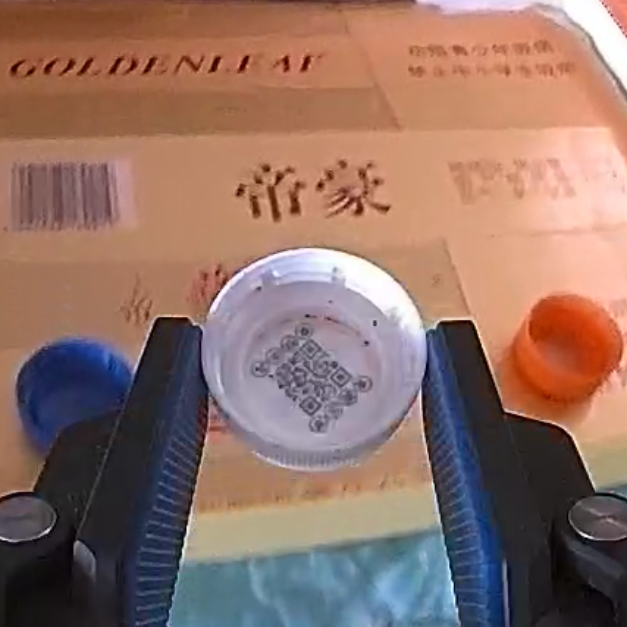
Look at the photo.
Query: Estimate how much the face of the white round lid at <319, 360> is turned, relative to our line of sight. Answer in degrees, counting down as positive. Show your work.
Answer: Normal (right, down, forward): [0.09, -0.12, -0.99]
Result: -4
